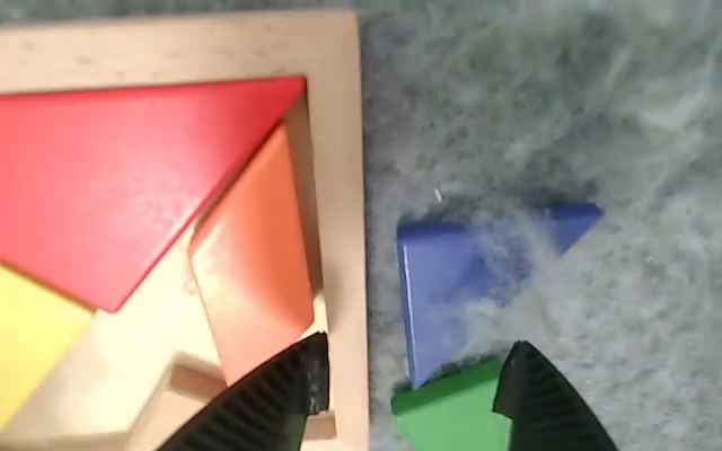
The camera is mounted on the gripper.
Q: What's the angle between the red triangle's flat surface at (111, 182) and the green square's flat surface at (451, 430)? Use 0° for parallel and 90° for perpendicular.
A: 2 deg
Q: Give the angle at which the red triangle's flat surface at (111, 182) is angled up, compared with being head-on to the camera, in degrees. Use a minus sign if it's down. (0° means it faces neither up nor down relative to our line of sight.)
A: -26
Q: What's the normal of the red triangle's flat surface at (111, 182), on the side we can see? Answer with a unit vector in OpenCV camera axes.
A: x=0.10, y=0.47, z=-0.87
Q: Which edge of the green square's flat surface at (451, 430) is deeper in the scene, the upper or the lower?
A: the lower edge
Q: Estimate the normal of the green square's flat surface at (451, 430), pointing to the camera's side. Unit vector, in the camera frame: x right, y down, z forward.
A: x=0.07, y=0.48, z=-0.88
